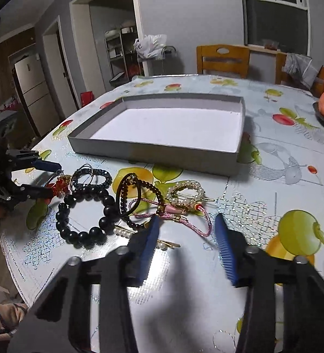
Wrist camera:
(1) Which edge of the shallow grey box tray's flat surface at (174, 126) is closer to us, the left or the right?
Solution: the right edge
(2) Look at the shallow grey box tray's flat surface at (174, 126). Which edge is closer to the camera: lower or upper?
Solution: the lower edge
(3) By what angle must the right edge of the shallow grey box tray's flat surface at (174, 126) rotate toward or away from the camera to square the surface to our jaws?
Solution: turn it 5° away from the camera
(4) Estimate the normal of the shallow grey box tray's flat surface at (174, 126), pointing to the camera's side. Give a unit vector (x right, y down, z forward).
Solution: [-0.19, -0.69, -0.70]
